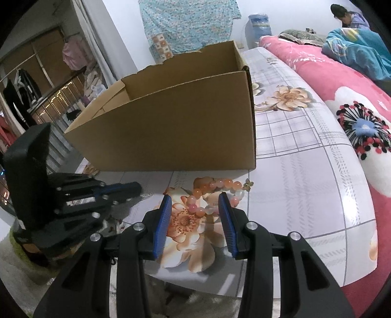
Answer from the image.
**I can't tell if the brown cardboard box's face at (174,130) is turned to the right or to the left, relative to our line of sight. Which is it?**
left

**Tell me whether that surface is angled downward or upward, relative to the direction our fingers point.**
down

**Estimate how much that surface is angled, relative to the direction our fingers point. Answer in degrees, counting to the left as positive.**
14

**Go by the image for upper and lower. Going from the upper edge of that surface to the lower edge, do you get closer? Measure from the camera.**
nope

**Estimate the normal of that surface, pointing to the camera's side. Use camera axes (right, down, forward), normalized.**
(-0.18, 0.80, -0.57)

